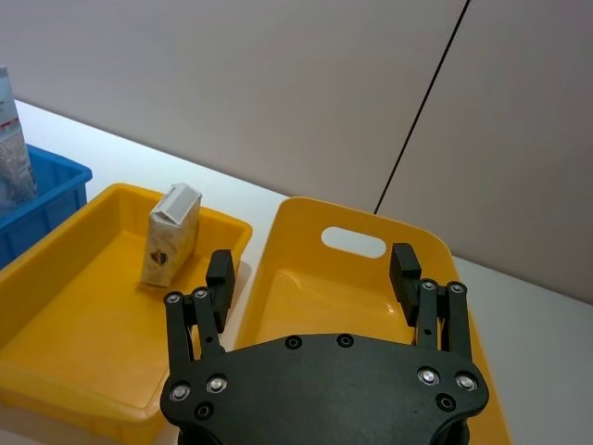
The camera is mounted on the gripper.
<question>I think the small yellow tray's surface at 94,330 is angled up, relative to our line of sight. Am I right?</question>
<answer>Yes</answer>
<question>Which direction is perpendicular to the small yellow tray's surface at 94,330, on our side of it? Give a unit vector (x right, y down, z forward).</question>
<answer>[0.24, -0.78, -0.58]</answer>
